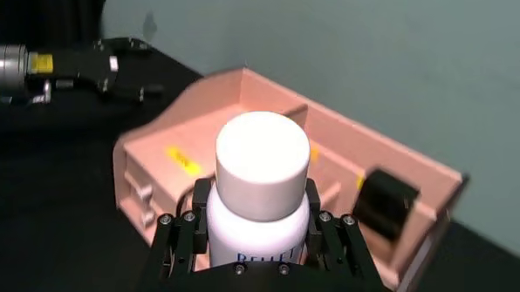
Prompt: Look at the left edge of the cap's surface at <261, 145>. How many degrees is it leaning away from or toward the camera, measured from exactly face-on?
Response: toward the camera by 2°

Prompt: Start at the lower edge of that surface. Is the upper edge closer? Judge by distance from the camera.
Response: nope

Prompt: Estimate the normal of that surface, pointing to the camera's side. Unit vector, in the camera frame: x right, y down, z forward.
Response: [0.02, -0.68, -0.73]

